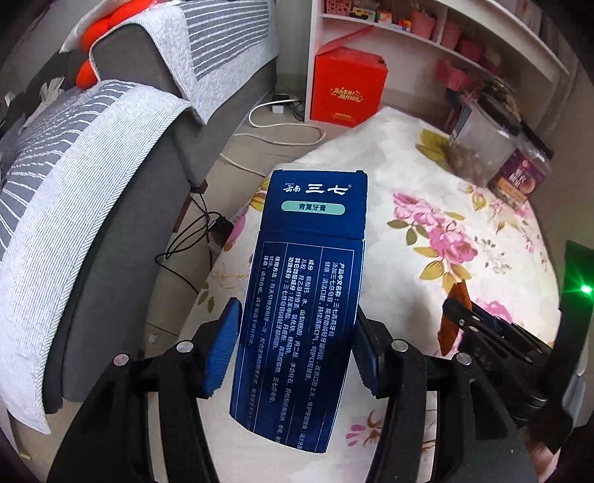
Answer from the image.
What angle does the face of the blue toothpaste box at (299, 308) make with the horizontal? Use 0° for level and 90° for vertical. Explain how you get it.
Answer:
Normal (right, down, forward): (-0.24, -0.27, -0.93)
Up: (0.04, -0.51, -0.86)
Result: 22 deg
